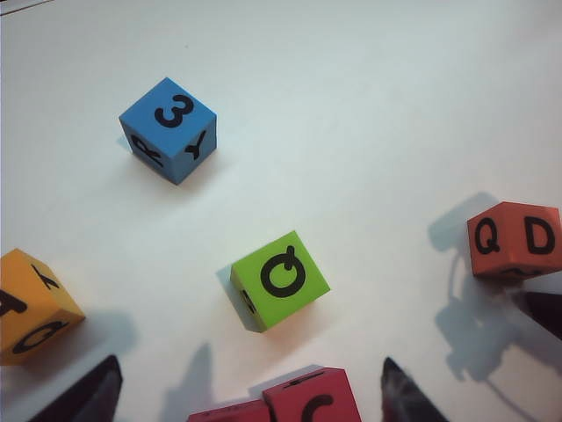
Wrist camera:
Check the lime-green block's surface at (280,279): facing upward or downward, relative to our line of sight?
Up.

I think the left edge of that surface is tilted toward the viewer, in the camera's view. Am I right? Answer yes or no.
Yes.

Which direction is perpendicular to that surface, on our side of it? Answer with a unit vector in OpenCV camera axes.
[0.14, -0.33, -0.93]

